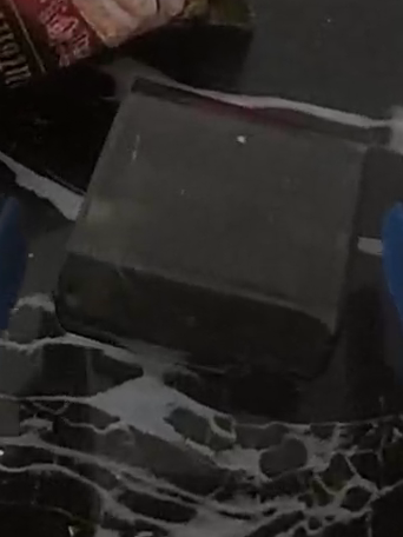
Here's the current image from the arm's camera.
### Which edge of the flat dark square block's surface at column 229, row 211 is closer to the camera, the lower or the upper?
lower

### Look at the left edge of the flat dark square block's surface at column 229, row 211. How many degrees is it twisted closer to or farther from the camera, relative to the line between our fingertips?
5 degrees closer

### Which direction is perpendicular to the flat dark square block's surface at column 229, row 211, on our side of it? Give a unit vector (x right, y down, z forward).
x=0.09, y=-0.31, z=-0.95

